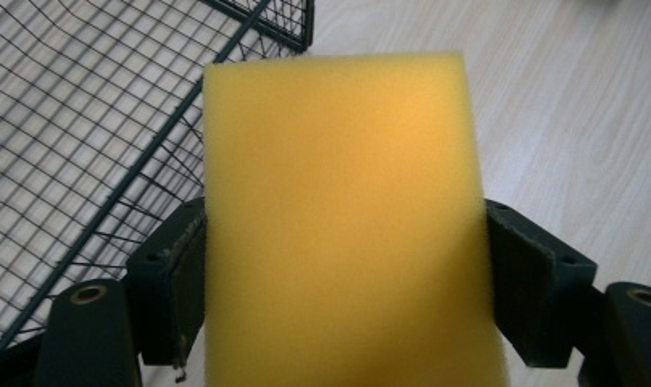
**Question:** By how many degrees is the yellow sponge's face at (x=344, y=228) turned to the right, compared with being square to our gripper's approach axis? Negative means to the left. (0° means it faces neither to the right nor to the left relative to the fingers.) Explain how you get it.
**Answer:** Normal (right, down, forward): [0.04, -0.12, -0.99]
Fingers: [-0.04, -0.30, 0.95]
Result: -1

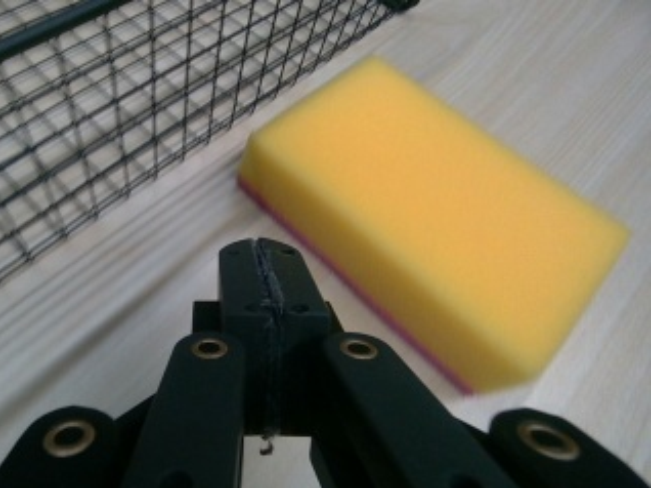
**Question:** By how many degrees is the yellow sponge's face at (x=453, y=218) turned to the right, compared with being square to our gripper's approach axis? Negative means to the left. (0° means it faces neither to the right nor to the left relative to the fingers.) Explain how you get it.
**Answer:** Normal (right, down, forward): [0.28, -0.46, -0.84]
Fingers: [-0.23, -0.30, 0.93]
Result: 6

